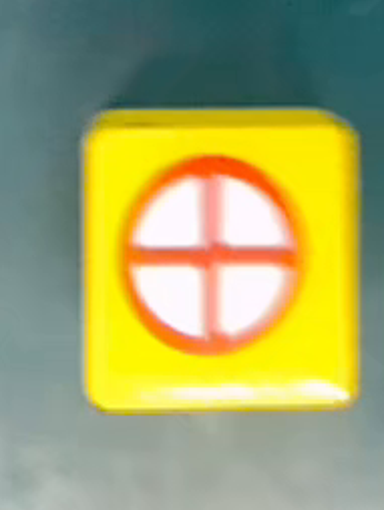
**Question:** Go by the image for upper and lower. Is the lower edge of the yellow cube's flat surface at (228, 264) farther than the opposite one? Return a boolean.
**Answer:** true

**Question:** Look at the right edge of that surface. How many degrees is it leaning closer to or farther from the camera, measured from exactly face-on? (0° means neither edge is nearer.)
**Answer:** 3° farther from the camera

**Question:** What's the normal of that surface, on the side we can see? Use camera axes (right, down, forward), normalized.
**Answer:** (0.03, 0.19, -0.98)

